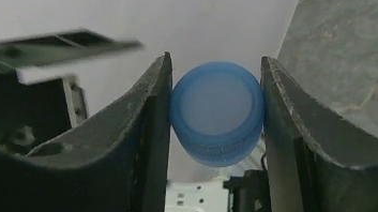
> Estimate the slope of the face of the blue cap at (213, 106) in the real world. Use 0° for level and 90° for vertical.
56°
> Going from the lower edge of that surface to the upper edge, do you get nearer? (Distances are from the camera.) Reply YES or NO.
NO
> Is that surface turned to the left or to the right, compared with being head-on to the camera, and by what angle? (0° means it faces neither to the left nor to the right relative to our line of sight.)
to the left by 5°
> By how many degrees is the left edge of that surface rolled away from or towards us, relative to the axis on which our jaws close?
away from us by 3°
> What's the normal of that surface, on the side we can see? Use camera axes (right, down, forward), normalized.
x=-0.13, y=-0.30, z=-0.94
